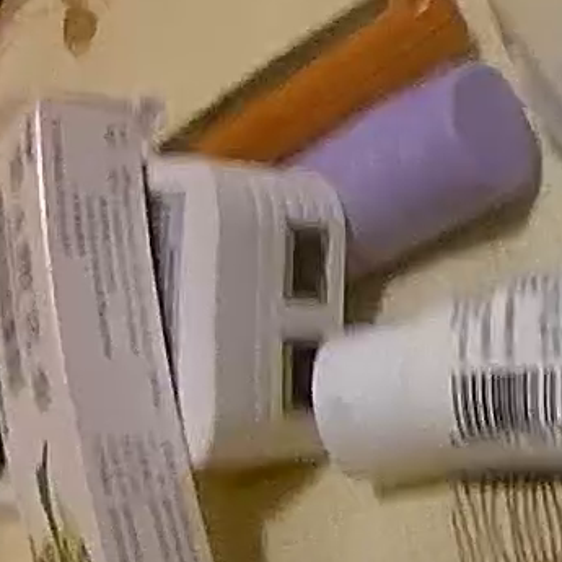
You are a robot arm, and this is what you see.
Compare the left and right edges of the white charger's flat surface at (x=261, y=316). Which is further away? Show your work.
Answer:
Normal (right, down, forward): (0.53, -0.01, -0.85)
Result: right
